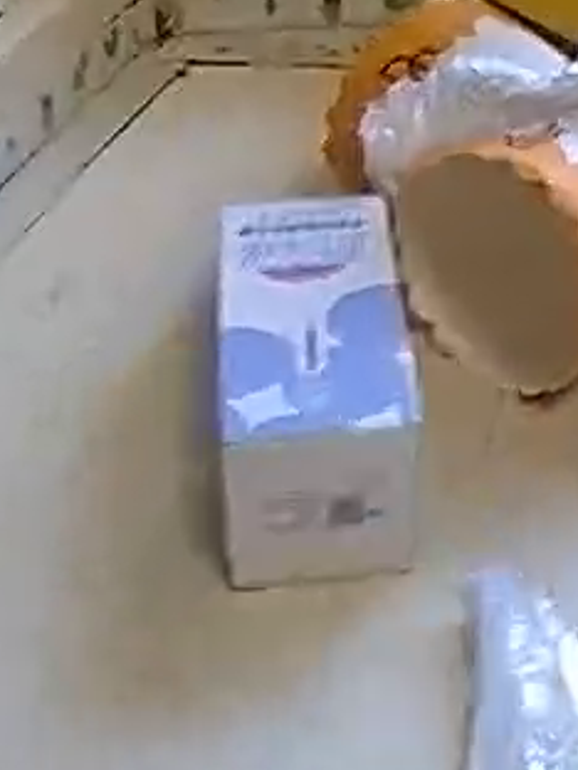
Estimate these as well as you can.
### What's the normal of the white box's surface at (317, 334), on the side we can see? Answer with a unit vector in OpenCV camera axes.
x=-0.01, y=-0.81, z=-0.59

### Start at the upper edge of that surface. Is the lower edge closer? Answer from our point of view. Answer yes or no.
yes

